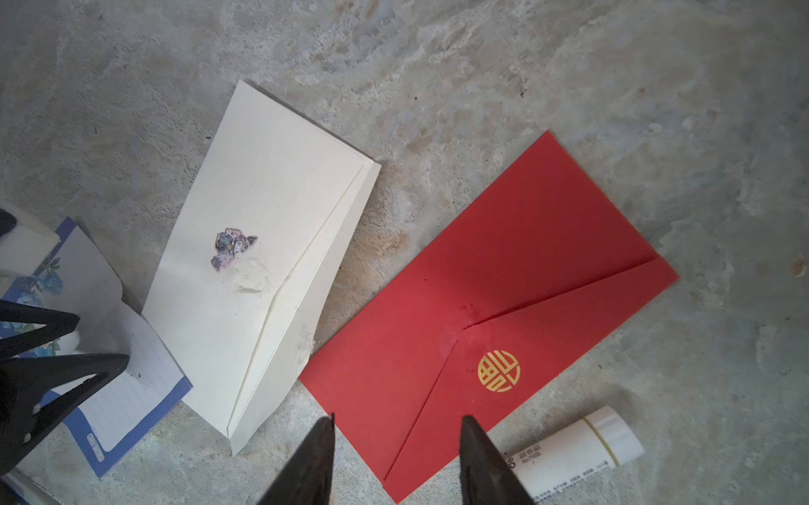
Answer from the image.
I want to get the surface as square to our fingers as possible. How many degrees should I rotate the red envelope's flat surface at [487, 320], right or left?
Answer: Turn it 11 degrees right
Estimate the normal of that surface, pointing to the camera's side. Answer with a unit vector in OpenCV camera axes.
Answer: (-0.12, -0.03, -0.99)
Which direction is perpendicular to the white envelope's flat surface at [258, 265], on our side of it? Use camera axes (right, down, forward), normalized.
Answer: (-0.11, -0.02, -0.99)
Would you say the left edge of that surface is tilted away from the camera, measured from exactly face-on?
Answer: Yes
